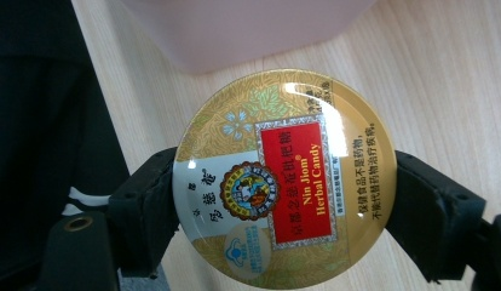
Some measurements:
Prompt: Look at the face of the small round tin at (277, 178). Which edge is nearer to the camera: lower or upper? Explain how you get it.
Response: Normal (right, down, forward): x=0.00, y=0.10, z=-0.99
Result: The upper edge.

